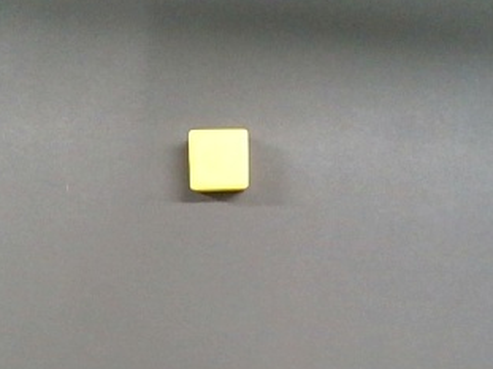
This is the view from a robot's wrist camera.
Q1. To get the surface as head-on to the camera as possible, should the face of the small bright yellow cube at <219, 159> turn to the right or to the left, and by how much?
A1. turn it 2 deg to the left

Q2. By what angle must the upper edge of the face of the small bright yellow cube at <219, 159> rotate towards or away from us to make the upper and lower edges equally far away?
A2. turn it 7 deg towards us

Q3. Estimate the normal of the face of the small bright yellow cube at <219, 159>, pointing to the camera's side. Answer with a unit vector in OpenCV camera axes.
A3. x=0.08, y=-0.08, z=-0.99

